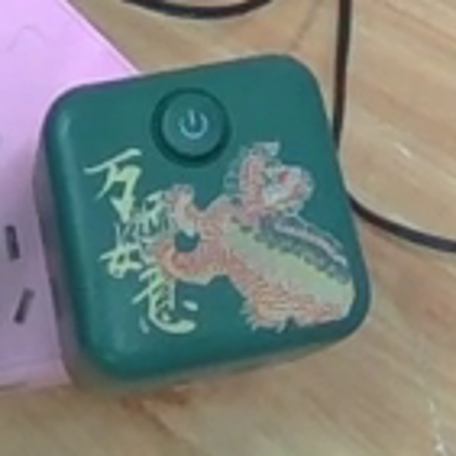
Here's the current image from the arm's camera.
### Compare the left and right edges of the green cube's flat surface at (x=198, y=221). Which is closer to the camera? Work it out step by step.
Normal (right, down, forward): (0.16, -0.18, -0.97)
Result: the left edge

